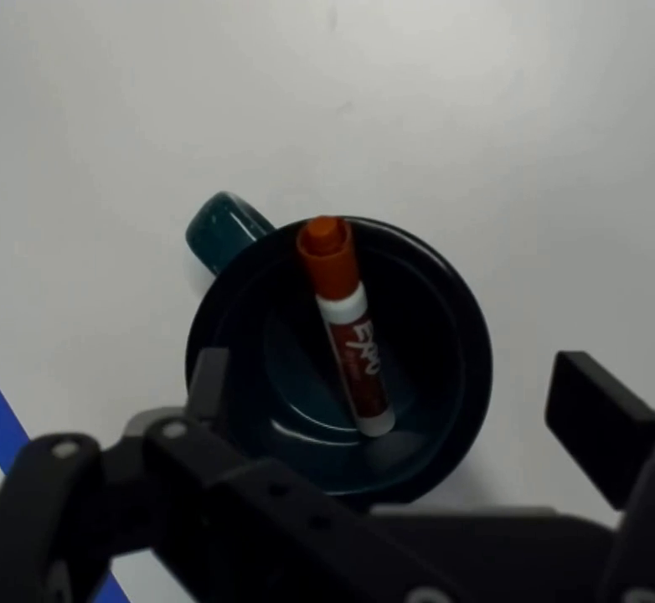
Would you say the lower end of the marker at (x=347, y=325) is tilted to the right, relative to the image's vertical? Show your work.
Ends: lower (x=378, y=436); upper (x=317, y=217)
Result: Yes.
